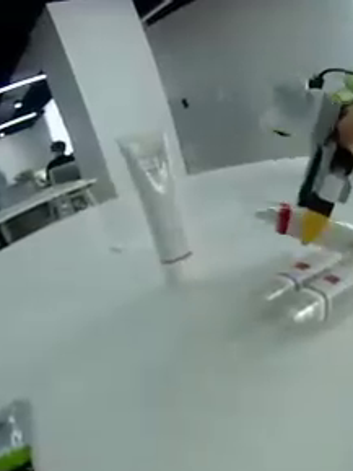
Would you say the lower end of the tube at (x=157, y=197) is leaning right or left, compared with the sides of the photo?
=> right
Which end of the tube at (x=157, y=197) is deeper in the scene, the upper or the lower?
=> lower
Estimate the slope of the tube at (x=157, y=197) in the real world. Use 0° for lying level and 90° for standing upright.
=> 88 deg
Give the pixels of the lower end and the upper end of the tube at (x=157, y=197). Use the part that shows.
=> (x=176, y=263) and (x=136, y=133)
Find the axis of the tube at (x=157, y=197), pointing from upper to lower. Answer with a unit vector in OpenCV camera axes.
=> [0.24, 0.94, 0.26]
